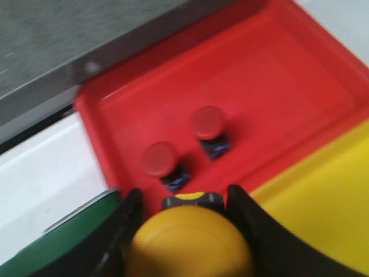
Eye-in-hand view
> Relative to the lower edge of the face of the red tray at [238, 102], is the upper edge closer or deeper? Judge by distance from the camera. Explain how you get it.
Normal (right, down, forward): (-0.17, -0.39, -0.91)
Result: deeper
